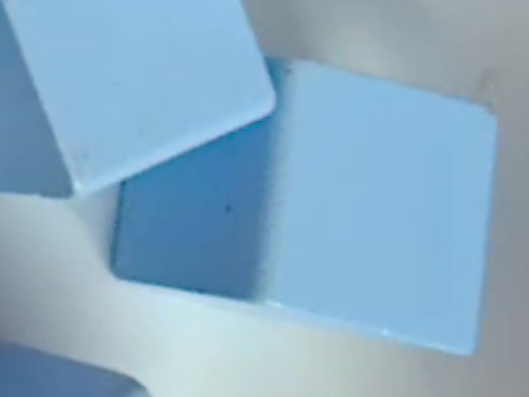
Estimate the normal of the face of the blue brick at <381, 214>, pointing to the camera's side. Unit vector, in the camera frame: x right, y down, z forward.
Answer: (0.62, 0.05, -0.78)
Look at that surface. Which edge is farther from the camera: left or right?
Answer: the right edge
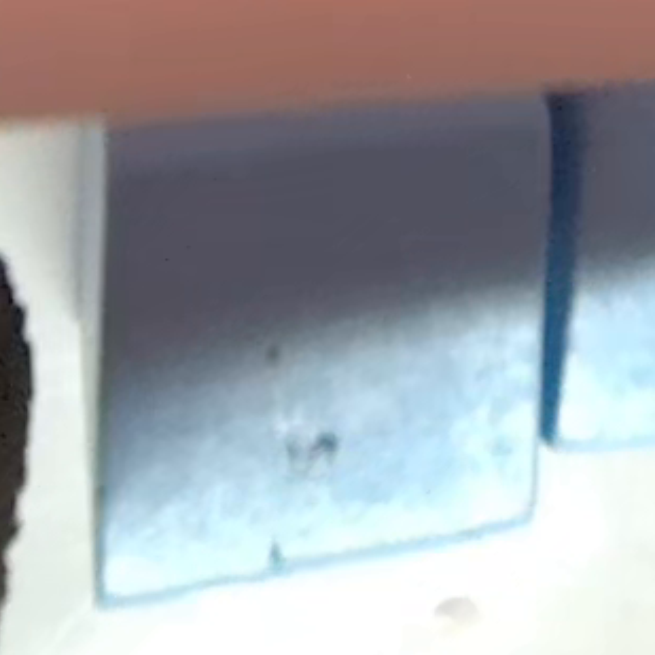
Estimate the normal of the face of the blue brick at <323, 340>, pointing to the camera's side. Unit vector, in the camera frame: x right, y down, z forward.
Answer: (0.21, 0.52, -0.83)
